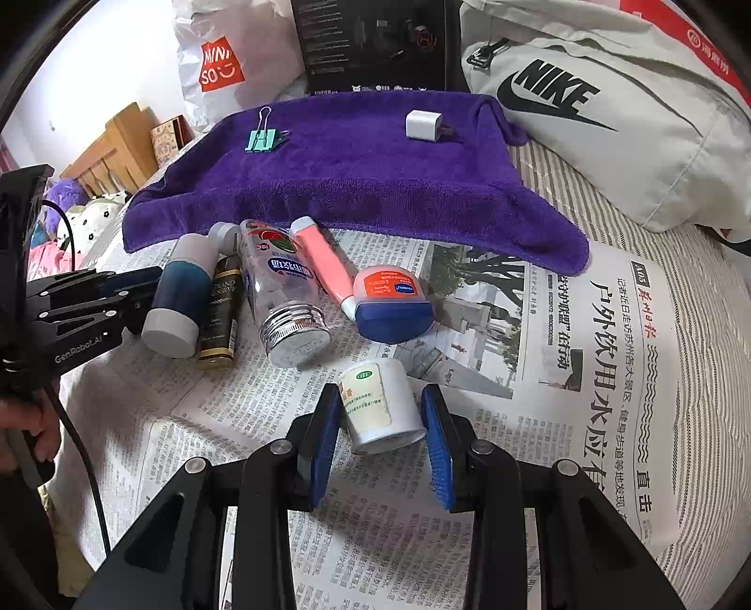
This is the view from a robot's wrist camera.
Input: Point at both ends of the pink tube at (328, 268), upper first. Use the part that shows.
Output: (298, 218) and (358, 317)
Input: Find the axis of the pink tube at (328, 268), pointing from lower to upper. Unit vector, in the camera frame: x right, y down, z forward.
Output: [-0.49, -0.73, 0.48]
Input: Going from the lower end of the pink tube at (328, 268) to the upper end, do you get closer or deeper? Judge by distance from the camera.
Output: Deeper
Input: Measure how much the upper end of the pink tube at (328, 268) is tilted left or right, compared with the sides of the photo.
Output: Left by 31 degrees
